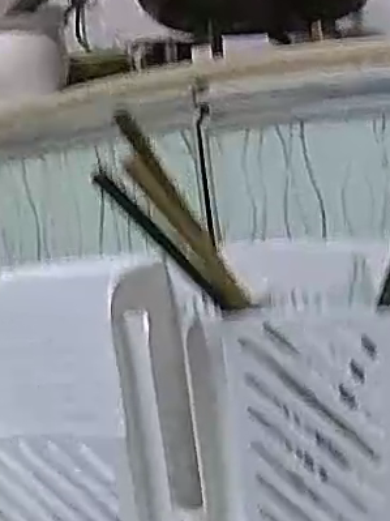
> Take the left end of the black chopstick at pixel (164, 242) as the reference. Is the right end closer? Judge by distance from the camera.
no
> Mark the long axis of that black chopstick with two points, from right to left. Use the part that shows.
(235, 313) and (92, 172)
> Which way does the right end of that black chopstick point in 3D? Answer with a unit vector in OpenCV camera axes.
(0.65, 0.69, 0.32)
